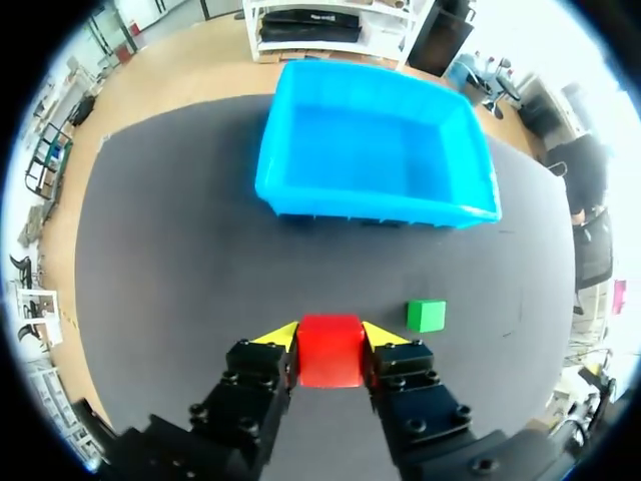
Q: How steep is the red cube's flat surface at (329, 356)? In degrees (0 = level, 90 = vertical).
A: 9°
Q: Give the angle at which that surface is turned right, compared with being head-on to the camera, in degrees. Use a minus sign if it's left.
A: -3
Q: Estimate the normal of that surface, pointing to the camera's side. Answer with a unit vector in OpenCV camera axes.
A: [-0.08, -0.10, -0.99]
